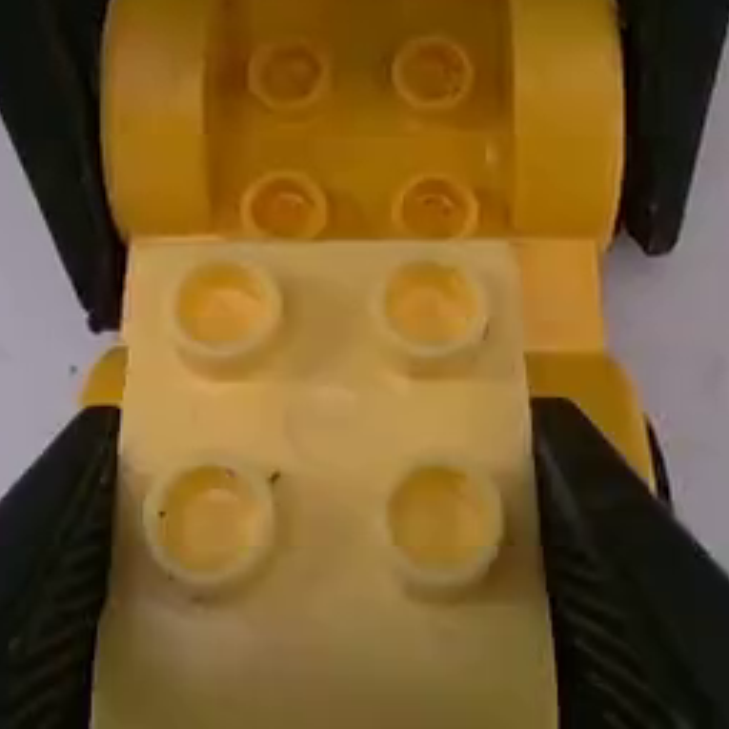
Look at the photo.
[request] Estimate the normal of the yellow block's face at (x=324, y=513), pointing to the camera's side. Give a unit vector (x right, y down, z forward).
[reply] [-0.01, -0.32, -0.95]
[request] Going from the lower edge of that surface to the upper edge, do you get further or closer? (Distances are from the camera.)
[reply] Further
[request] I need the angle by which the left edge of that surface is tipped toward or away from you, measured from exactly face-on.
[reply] Away by 2 degrees
